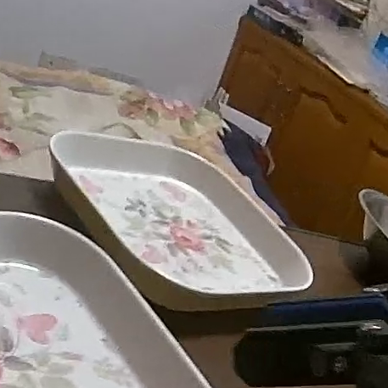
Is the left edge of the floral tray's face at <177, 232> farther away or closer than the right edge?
closer
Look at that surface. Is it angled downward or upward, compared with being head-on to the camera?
up
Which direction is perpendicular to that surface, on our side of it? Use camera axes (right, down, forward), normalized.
(0.43, -0.82, -0.38)
